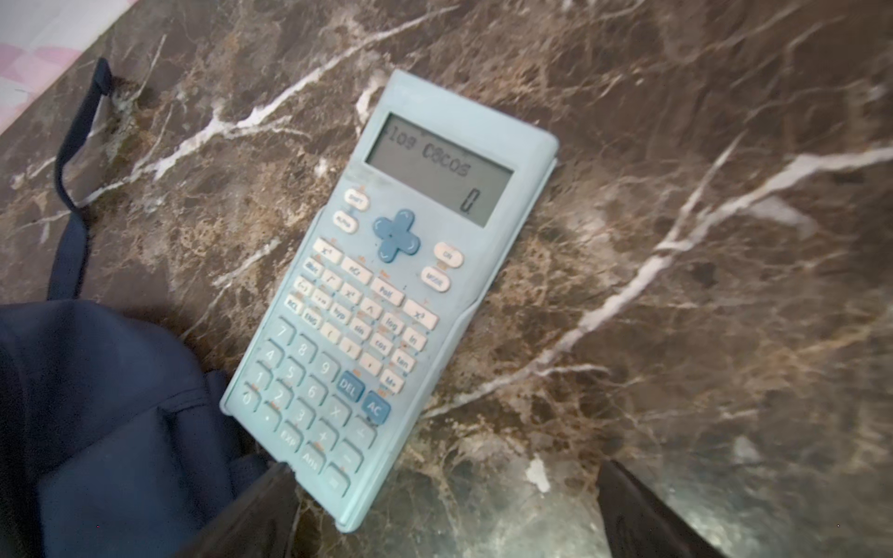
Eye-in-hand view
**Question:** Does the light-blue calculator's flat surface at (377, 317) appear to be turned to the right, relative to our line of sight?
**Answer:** no

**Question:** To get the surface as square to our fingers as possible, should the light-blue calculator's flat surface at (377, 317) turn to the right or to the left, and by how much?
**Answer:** turn it 19 degrees right

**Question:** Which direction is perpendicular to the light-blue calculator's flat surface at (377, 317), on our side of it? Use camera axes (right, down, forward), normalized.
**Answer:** x=-0.25, y=-0.12, z=-0.96

